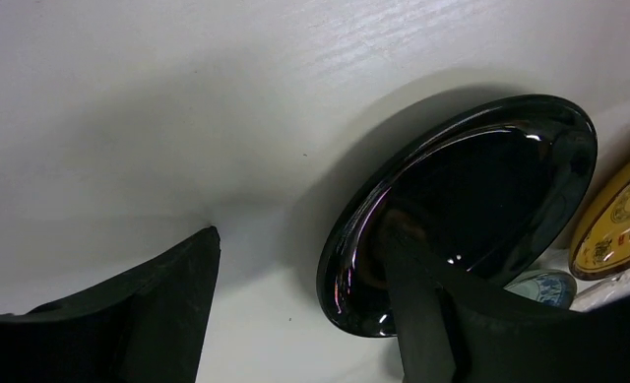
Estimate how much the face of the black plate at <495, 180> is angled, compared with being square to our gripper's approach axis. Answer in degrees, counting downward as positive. -12
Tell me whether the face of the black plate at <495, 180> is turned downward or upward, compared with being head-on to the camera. down
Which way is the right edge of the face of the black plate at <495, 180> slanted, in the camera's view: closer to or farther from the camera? farther
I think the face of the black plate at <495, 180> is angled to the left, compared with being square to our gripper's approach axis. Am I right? no
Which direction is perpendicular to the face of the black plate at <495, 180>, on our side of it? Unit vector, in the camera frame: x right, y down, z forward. x=0.30, y=0.59, z=-0.75
